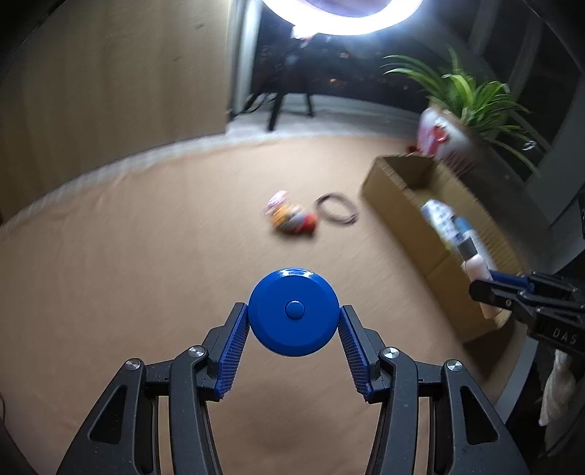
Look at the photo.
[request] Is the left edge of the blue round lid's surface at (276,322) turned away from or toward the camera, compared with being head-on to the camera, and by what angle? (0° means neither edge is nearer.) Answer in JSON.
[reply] {"direction": "none", "degrees": 0}
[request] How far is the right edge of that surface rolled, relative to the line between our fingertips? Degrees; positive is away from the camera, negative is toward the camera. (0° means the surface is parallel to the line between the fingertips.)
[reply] 4
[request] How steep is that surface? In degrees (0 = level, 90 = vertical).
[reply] 12°
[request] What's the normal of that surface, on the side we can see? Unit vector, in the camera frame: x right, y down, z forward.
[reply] [0.07, -0.45, -0.89]
